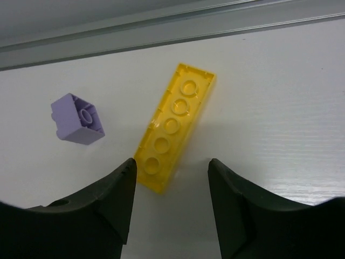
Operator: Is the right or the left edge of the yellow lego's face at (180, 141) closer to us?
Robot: the right edge
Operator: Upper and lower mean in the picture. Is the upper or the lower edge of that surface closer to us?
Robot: the lower edge
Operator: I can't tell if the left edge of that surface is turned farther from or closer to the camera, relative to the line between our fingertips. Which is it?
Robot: farther from the camera
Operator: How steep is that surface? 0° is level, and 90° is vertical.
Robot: 1 degree
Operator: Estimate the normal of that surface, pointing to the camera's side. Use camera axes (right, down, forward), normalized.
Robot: x=-0.26, y=-0.24, z=-0.94
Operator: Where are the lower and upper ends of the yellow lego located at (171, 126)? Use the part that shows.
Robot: (143, 186) and (198, 67)
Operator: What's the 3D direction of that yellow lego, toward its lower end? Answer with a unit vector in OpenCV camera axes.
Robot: x=-0.41, y=0.90, z=-0.11
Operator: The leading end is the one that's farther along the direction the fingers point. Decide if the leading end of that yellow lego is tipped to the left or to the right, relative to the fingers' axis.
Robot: to the right
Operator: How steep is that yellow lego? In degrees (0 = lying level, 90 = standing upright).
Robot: 0 degrees
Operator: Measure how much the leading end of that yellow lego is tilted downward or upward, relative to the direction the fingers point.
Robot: 35 degrees upward
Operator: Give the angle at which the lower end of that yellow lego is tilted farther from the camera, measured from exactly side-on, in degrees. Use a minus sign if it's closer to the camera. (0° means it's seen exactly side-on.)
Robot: -8
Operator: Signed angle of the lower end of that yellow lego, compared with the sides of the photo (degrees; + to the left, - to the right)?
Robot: 25
